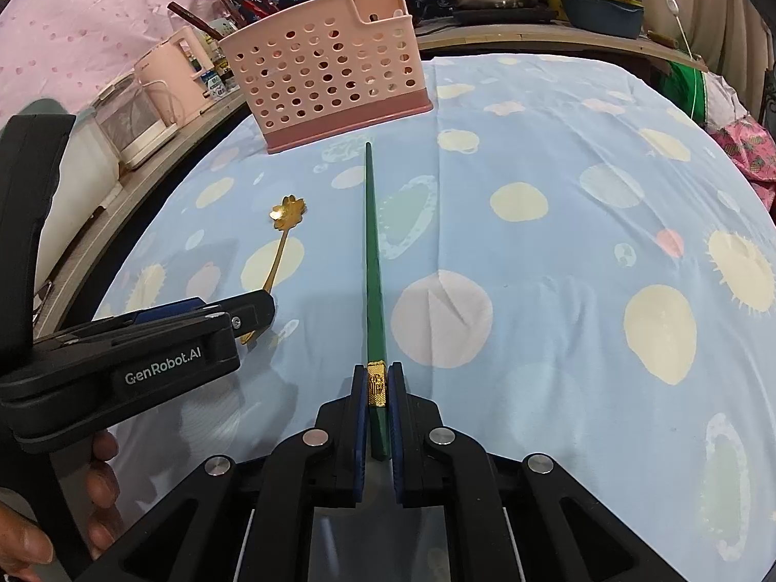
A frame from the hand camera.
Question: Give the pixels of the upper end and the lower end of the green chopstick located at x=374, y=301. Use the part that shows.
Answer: x=368, y=142 and x=381, y=460

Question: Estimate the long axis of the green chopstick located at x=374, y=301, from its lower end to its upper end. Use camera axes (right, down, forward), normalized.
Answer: [-0.06, -0.76, 0.65]

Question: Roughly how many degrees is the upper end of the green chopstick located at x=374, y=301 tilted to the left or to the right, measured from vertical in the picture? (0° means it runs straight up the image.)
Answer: Left by 2 deg.

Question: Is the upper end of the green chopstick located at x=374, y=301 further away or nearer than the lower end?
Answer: Further away.

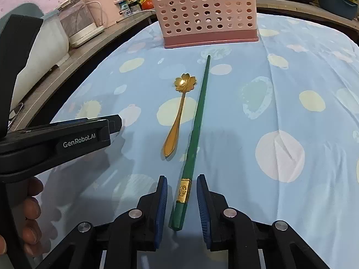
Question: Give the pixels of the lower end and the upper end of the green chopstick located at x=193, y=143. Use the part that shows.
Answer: x=175, y=230 and x=209, y=55

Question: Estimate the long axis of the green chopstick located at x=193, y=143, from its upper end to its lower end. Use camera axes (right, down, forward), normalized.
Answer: [-0.20, 0.79, -0.58]

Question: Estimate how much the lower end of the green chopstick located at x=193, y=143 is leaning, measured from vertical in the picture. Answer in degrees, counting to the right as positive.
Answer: -11

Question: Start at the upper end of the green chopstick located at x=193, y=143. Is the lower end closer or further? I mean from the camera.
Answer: Closer.

